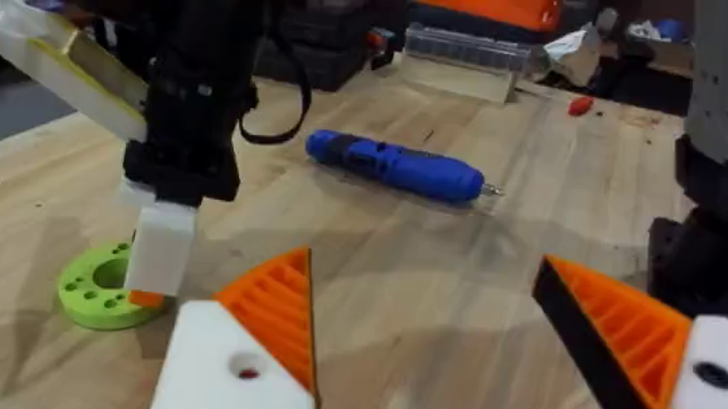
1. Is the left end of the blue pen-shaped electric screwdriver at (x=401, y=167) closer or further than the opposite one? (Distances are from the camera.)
Further
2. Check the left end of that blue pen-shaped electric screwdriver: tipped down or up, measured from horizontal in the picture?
Up
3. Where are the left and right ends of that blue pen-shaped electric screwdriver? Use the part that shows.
(x=307, y=141) and (x=501, y=195)
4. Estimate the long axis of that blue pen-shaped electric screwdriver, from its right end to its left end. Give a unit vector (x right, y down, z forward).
x=-0.91, y=-0.29, z=0.28
